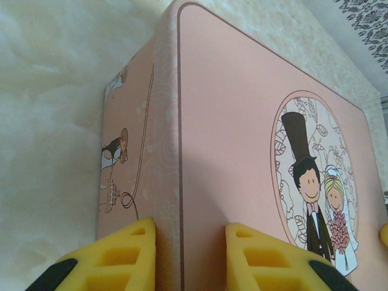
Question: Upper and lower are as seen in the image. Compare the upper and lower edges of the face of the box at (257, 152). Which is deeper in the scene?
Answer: the upper edge

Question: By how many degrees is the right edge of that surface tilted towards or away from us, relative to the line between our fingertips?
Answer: away from us by 38 degrees

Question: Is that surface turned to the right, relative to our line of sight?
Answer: yes

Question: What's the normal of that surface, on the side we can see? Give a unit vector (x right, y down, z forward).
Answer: [0.62, -0.21, -0.75]

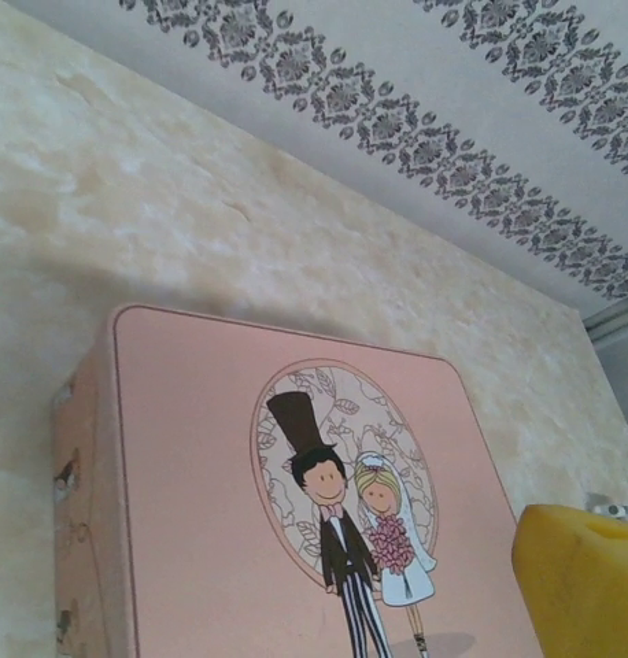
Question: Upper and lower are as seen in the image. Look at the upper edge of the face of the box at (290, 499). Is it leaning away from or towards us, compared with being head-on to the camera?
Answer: away from us

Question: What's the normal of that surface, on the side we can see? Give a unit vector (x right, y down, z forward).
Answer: [0.63, -0.48, -0.61]

